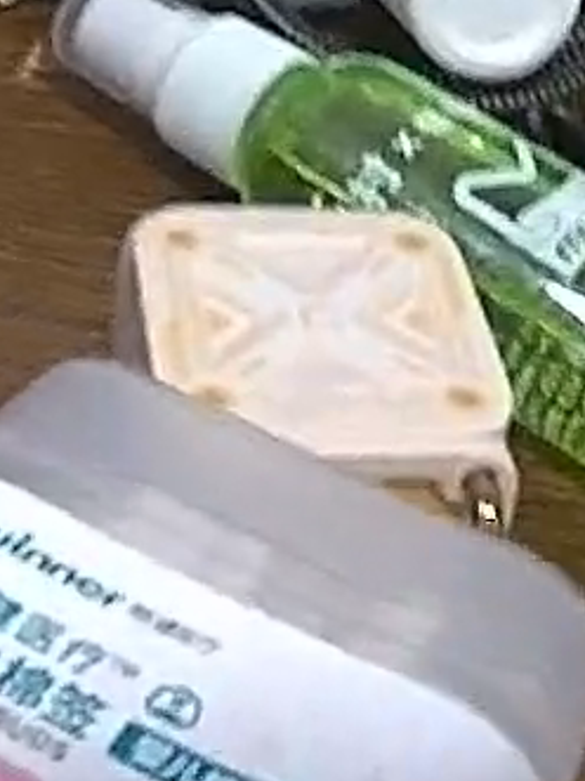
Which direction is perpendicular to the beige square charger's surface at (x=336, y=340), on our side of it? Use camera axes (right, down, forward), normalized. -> [0.15, -0.72, -0.68]
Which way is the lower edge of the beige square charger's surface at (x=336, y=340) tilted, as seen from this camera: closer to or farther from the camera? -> Closer.
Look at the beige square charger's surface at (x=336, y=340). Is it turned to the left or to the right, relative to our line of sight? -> Right.
